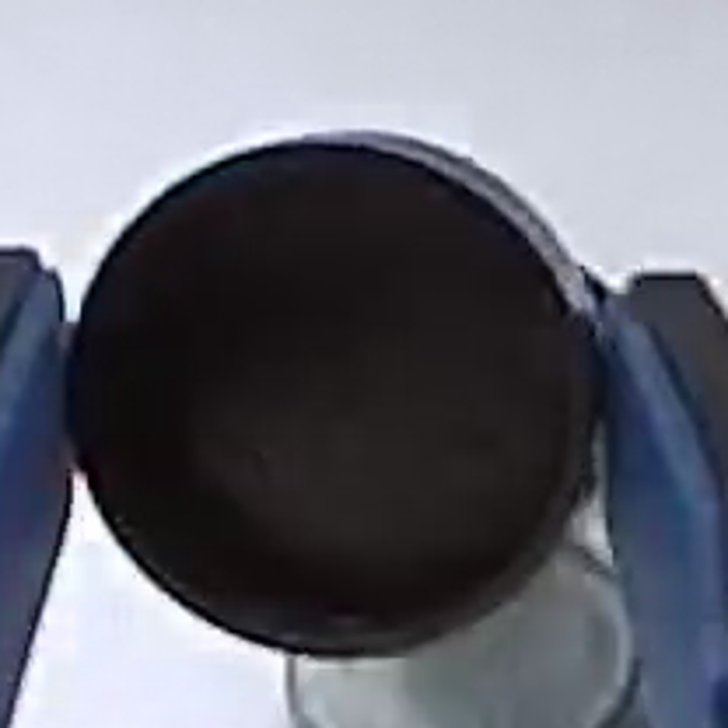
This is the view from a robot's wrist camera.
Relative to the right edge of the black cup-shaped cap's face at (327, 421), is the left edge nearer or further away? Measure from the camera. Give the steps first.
Normal (right, down, forward): (-0.16, 0.06, -0.99)
Result: Further away.
